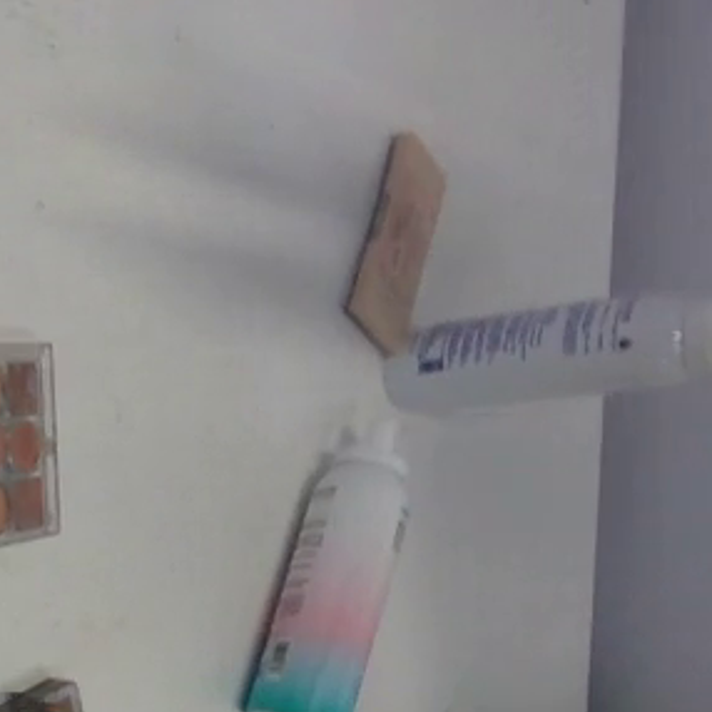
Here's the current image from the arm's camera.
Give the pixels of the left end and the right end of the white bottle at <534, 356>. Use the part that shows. <385, 379> and <711, 328>
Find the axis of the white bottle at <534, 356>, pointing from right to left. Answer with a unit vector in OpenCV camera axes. x=-0.86, y=0.12, z=0.50
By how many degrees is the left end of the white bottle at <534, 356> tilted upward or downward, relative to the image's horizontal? 9° downward
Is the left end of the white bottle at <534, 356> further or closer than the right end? further
